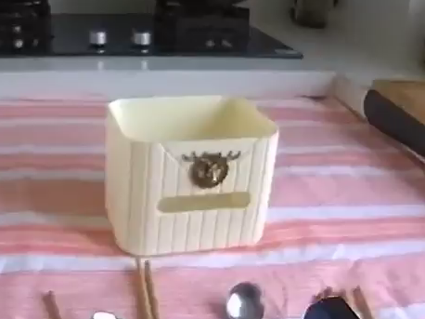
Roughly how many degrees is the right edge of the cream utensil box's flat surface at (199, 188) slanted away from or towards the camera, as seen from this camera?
20 degrees away from the camera
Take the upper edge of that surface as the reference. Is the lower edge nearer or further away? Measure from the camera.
Further away
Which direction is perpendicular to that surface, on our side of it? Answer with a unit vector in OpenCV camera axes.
x=0.32, y=0.42, z=-0.85
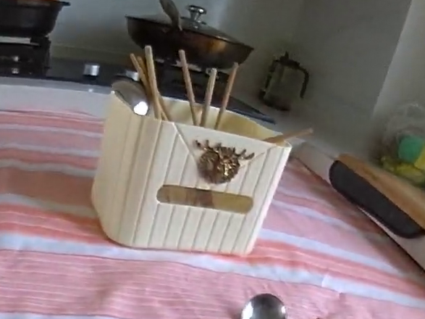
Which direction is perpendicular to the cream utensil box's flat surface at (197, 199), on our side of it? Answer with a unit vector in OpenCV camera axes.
x=0.37, y=0.36, z=-0.86
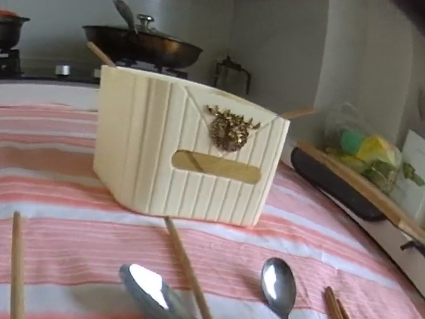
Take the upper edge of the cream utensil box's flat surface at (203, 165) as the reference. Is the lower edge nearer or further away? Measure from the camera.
Further away
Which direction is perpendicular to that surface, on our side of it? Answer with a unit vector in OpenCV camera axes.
x=0.48, y=0.35, z=-0.81
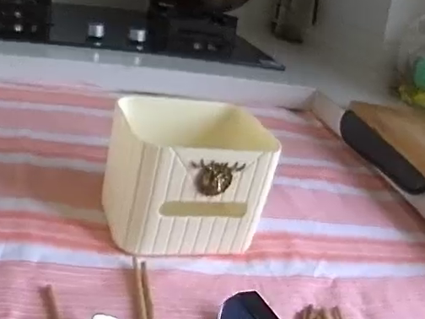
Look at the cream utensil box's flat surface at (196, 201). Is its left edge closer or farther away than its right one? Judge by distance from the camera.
Closer
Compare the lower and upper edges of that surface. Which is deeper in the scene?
The lower edge
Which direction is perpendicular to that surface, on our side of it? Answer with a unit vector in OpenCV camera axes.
x=0.34, y=0.47, z=-0.81
